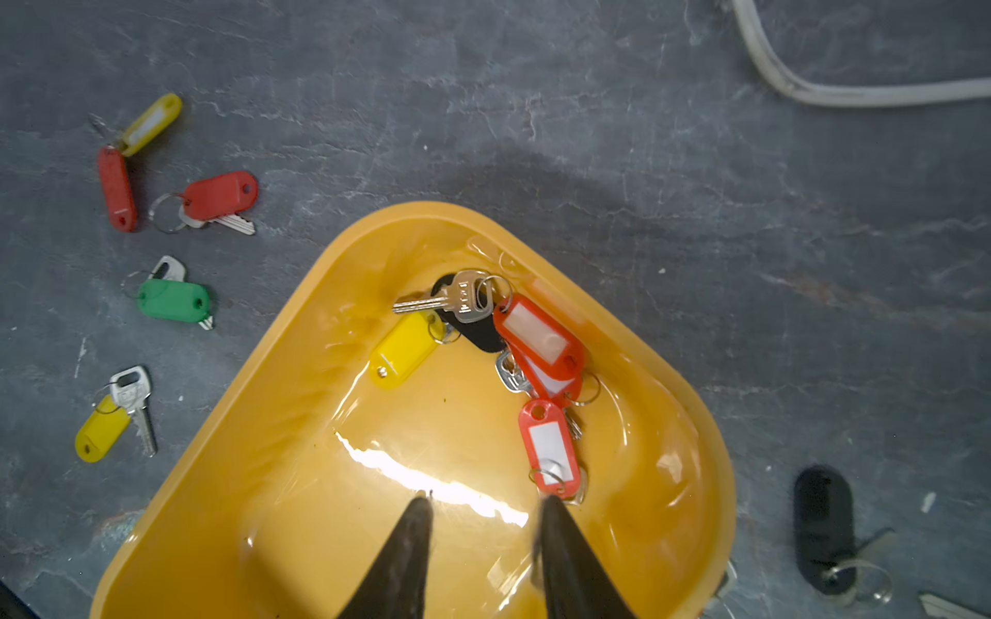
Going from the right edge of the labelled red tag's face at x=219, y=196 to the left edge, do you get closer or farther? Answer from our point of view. Farther
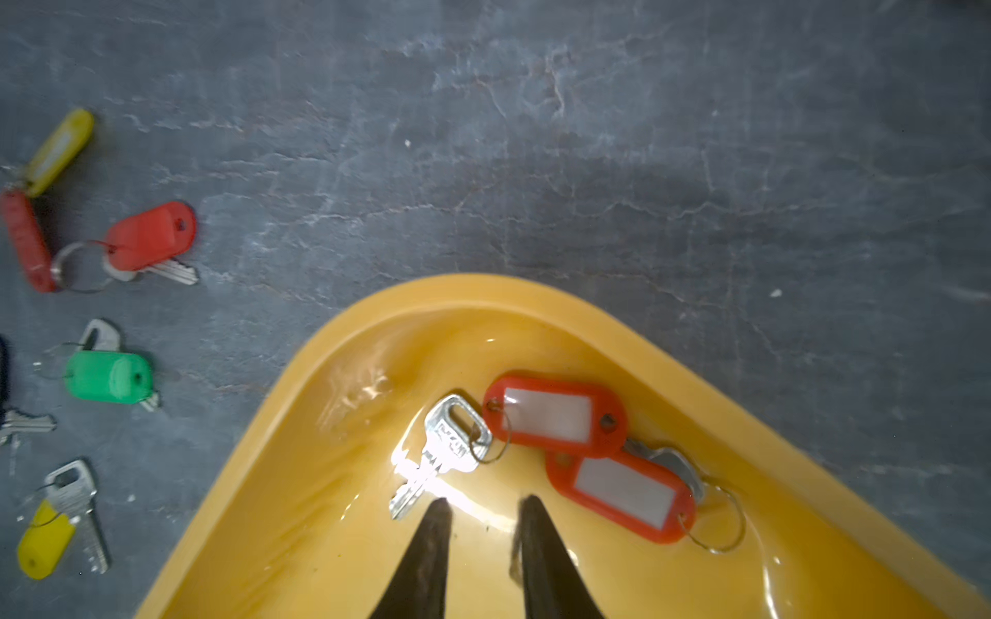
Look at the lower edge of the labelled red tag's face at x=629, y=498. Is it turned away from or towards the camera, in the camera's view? Away from the camera
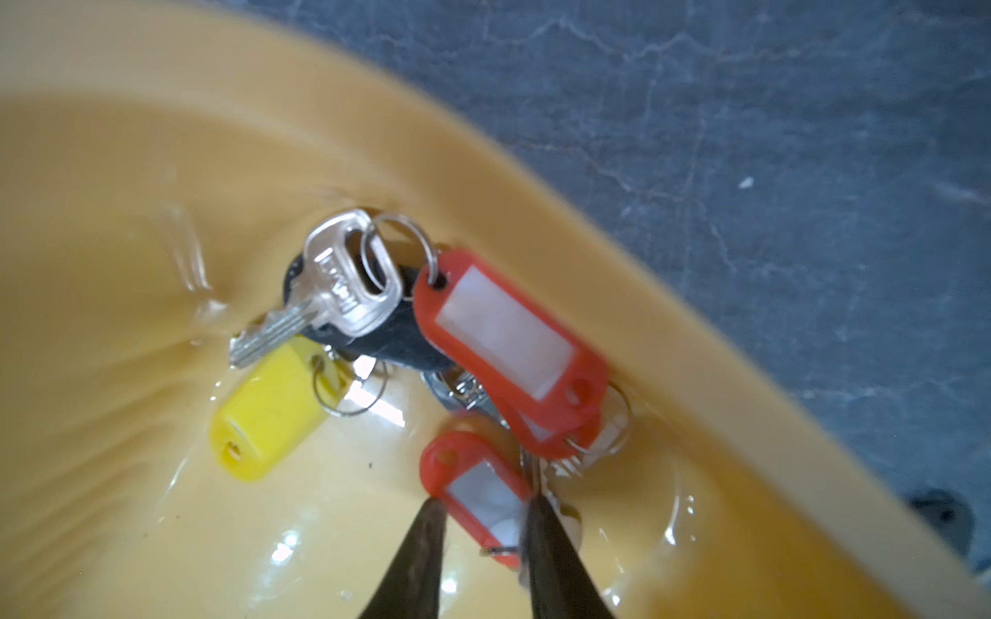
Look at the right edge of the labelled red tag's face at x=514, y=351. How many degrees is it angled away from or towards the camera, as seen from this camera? 11° away from the camera
